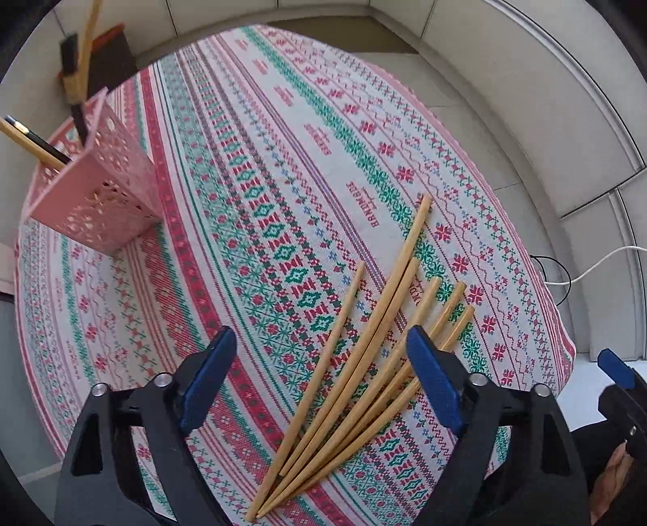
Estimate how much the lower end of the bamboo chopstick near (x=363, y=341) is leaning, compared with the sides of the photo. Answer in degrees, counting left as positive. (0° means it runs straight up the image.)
28

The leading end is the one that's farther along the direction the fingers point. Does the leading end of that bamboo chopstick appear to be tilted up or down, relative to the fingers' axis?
Up.

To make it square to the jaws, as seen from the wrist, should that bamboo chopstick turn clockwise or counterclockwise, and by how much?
Turn it counterclockwise by 31°.

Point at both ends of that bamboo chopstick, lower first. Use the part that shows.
(x=281, y=475) and (x=428, y=196)

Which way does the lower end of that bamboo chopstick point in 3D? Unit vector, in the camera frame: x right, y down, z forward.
[-0.47, 0.85, -0.21]

